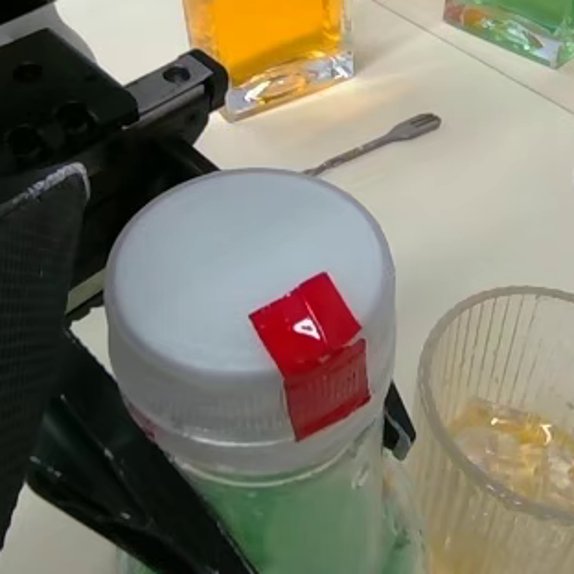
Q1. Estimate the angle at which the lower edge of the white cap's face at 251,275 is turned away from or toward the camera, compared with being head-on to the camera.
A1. toward by 43 degrees

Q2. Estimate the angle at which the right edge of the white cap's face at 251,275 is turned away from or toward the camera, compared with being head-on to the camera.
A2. toward by 8 degrees

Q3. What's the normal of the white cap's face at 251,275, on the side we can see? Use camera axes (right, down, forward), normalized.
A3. [-0.07, -0.67, -0.74]

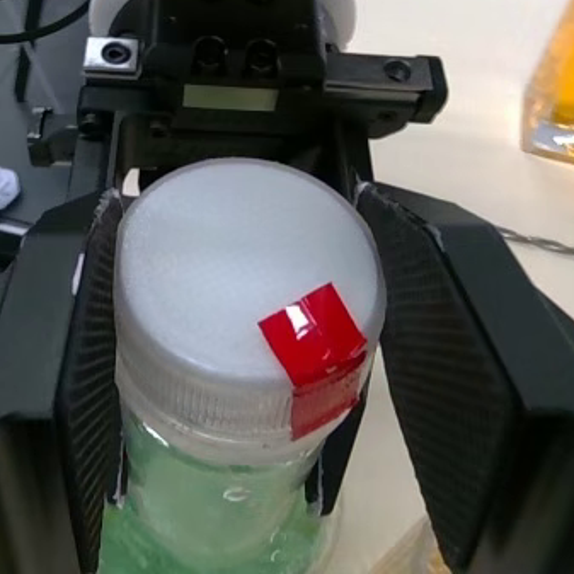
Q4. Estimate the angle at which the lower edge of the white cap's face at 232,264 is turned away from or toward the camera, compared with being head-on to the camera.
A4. toward by 34 degrees

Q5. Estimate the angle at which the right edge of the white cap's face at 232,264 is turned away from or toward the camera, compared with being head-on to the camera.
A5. away by 3 degrees

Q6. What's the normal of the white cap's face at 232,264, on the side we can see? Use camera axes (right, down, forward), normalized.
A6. [0.11, -0.53, -0.84]

